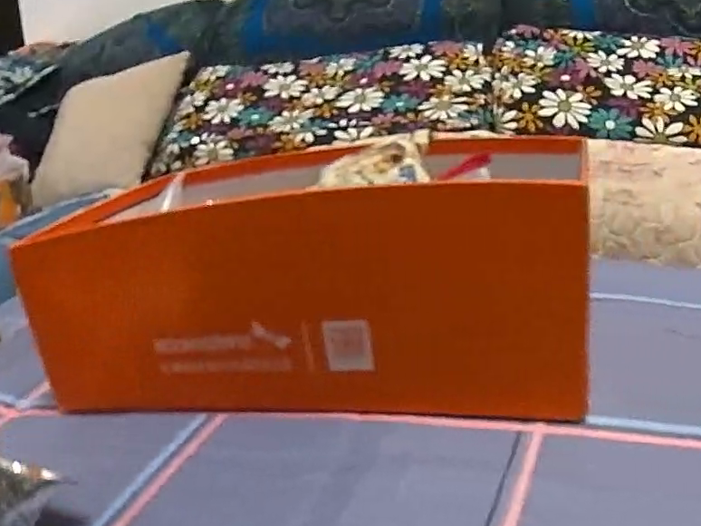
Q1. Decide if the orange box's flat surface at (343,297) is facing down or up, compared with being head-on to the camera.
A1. down

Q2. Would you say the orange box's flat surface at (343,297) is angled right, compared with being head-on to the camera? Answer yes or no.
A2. no

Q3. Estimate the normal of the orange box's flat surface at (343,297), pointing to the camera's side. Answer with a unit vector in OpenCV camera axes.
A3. [-0.32, 0.31, -0.90]

